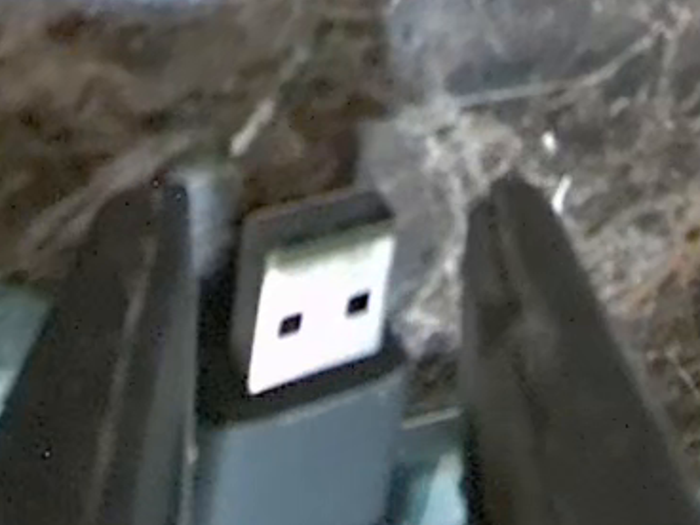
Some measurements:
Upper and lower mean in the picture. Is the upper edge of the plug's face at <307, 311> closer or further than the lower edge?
closer
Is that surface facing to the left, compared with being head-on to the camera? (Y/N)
N
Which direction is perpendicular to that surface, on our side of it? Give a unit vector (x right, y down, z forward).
x=0.51, y=0.58, z=-0.63
